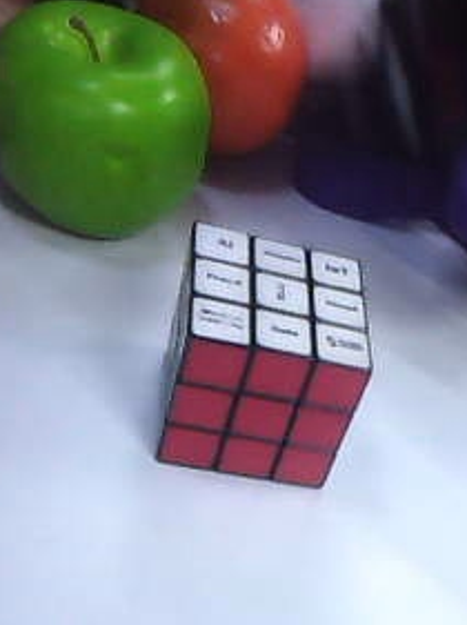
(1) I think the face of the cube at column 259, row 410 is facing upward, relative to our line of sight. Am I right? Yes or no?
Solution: No.
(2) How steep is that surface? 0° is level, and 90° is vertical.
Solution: 88 deg.
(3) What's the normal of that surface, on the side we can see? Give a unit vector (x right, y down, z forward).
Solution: x=-0.03, y=0.66, z=-0.75
